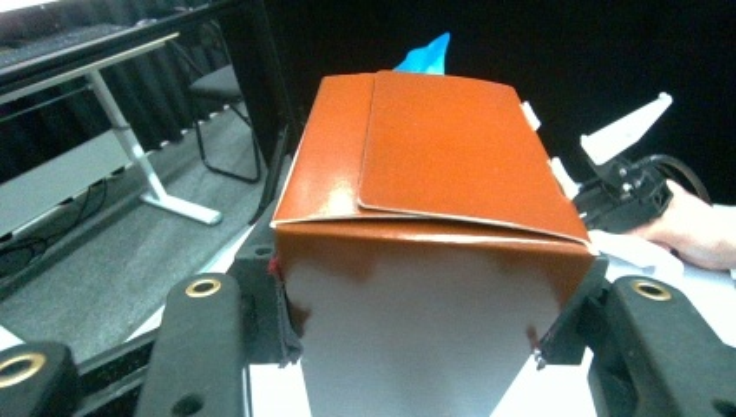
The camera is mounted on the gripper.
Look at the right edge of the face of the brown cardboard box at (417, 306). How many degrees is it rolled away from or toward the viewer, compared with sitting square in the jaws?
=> 3 deg toward
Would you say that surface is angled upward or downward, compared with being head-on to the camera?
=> Down
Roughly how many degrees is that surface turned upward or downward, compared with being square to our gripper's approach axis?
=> 20 deg down
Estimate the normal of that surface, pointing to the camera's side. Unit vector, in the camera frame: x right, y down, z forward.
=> x=-0.05, y=0.61, z=-0.79
